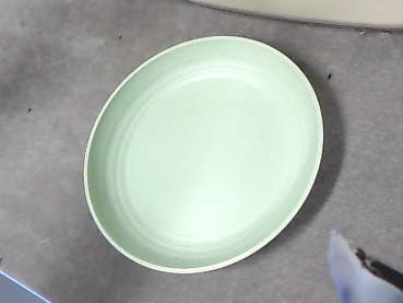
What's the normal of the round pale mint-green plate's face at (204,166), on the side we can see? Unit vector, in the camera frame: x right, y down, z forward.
[-0.32, -0.36, -0.87]
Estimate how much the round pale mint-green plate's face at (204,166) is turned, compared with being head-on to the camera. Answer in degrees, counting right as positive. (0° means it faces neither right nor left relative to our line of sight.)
-19
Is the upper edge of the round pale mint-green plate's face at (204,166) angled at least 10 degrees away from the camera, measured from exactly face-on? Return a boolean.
True
